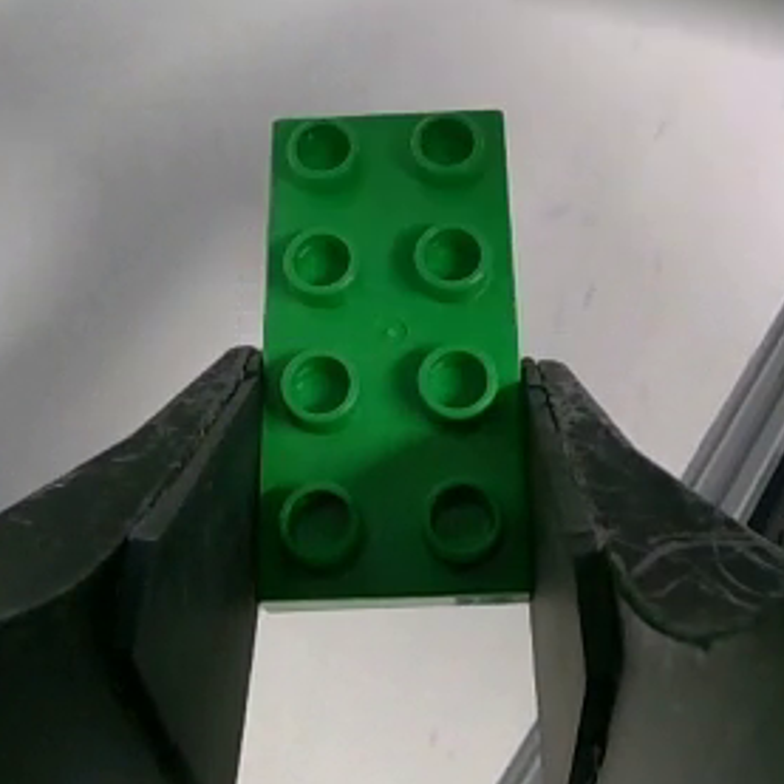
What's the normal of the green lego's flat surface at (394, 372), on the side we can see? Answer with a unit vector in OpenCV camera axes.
(-0.02, -0.29, -0.96)
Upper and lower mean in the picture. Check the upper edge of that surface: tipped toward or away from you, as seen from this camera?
Away from me
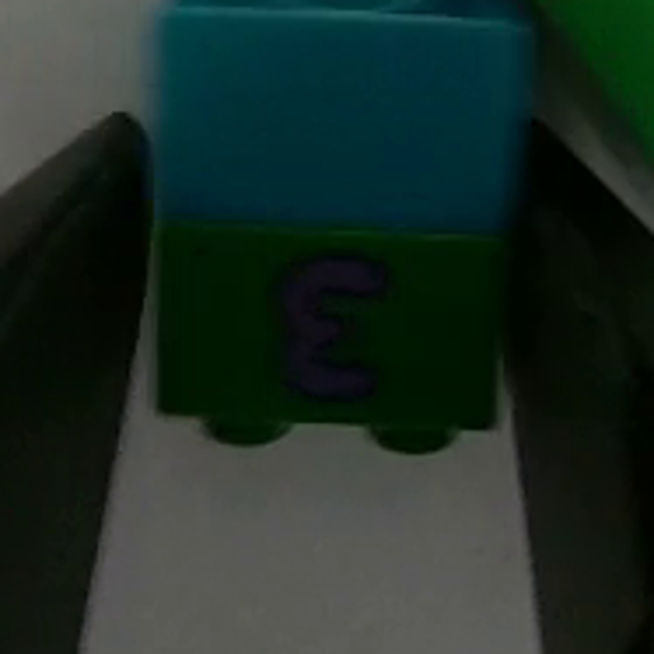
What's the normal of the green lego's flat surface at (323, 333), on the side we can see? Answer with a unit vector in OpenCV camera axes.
(-0.05, 0.44, -0.90)
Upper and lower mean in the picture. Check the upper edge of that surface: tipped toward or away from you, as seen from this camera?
Toward me
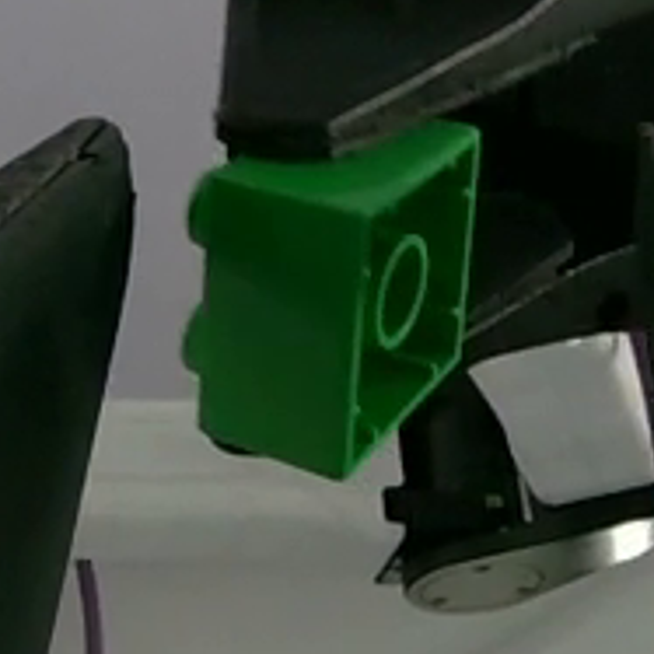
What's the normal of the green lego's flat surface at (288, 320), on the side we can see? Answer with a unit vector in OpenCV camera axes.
(-0.48, 0.42, -0.77)
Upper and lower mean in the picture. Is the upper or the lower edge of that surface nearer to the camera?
The upper edge
